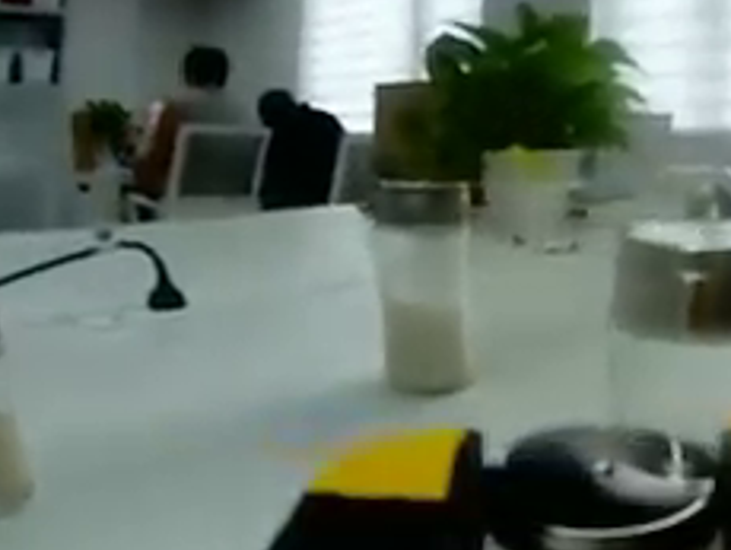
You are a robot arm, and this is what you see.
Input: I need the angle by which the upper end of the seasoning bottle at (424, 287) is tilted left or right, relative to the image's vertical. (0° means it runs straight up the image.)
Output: left by 1 deg
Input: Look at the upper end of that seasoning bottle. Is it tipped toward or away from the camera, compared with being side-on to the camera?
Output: toward the camera
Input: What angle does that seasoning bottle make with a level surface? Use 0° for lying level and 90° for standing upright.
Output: 88 deg
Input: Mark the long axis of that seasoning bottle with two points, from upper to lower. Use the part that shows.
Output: (424, 182) and (427, 392)
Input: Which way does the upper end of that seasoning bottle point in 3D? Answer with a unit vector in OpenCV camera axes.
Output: (-0.01, -0.97, -0.23)
